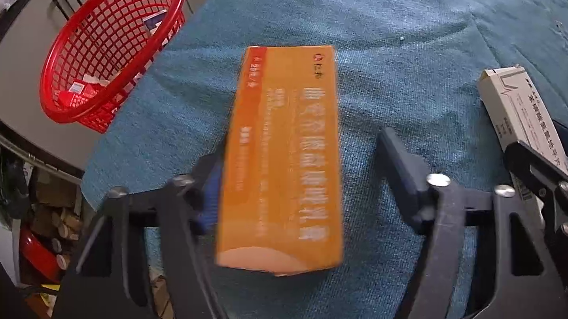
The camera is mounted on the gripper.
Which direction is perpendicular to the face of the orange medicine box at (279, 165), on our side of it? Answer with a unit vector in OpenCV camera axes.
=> (-0.08, -0.25, -0.97)
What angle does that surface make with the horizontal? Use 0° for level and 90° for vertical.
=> 2°
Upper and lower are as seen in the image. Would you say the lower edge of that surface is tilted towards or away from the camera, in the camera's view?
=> towards the camera
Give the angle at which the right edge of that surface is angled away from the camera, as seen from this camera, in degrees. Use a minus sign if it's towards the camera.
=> -6
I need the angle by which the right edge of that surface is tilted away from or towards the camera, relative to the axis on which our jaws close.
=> 0°
